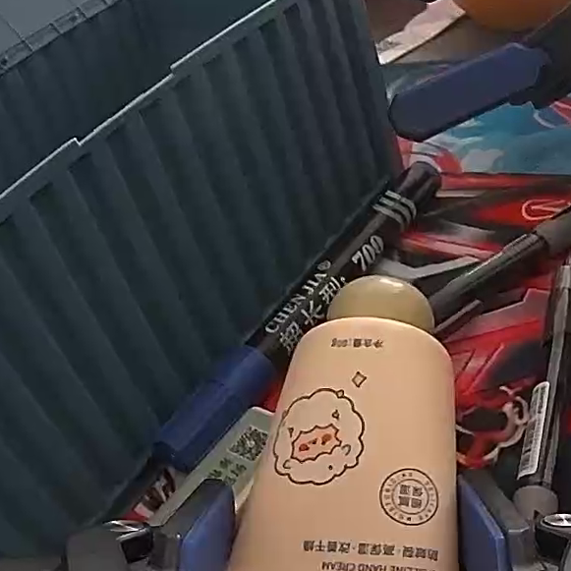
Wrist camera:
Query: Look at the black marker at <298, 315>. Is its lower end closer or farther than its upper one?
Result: Closer.
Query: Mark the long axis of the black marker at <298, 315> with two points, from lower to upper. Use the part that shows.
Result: <165, 464> and <433, 167>
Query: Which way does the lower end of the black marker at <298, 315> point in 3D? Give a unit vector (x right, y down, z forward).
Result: (-0.58, 0.61, -0.54)
